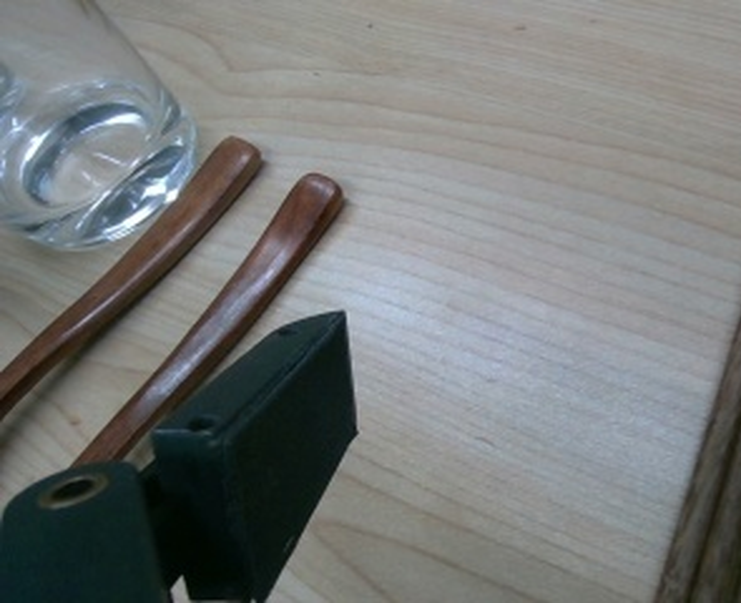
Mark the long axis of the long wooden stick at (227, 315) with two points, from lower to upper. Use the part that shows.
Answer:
(96, 472) and (335, 185)
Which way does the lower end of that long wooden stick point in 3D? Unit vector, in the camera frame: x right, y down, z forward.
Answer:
[-0.56, 0.80, -0.20]
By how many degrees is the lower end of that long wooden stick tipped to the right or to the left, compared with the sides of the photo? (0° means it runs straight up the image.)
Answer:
40° to the left
